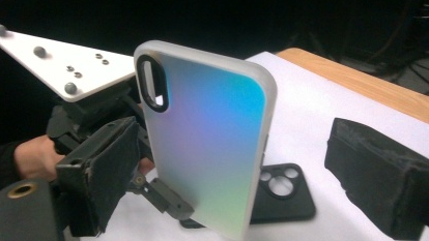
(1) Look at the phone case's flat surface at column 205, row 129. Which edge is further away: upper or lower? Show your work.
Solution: Normal (right, down, forward): [-0.43, 0.54, -0.72]
Result: the lower edge
